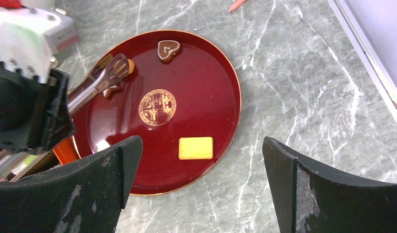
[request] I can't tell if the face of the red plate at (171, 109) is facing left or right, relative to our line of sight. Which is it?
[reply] Left.
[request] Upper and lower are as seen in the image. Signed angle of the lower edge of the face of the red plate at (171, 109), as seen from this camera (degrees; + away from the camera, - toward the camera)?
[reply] -20
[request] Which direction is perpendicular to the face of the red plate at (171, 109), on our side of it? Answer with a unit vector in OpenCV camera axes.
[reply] [-0.19, -0.29, -0.94]
